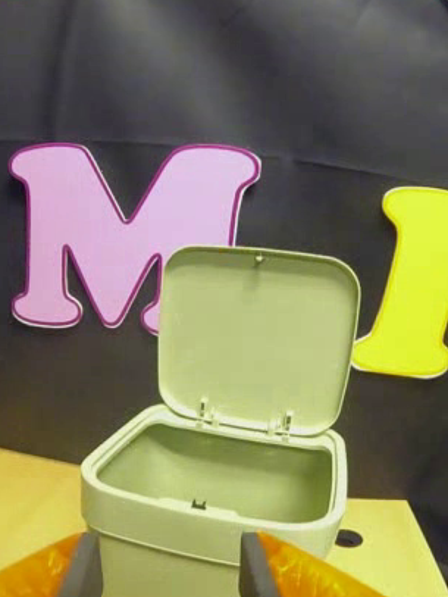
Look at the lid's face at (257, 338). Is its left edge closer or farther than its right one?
Farther
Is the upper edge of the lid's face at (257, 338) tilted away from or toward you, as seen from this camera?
Toward
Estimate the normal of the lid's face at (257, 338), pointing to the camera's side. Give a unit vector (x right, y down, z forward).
(-0.29, 0.17, -0.94)
